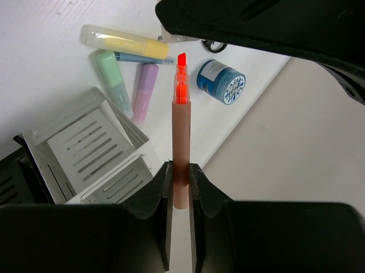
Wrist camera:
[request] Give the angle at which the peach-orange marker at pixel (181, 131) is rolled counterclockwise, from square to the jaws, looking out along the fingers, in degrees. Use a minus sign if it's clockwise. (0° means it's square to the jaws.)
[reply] -1
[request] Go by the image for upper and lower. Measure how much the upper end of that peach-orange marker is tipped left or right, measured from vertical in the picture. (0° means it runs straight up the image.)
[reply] 0°.
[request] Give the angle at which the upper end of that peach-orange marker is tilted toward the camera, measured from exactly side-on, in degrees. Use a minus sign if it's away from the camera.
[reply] 23
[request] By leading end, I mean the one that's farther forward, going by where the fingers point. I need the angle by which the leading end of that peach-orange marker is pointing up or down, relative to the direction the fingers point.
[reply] Up by 62°.
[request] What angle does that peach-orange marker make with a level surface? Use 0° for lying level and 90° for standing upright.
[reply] 18°.
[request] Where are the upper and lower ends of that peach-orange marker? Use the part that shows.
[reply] (181, 53) and (180, 209)
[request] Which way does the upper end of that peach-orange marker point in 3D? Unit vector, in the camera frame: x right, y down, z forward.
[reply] (0.01, -0.93, -0.37)
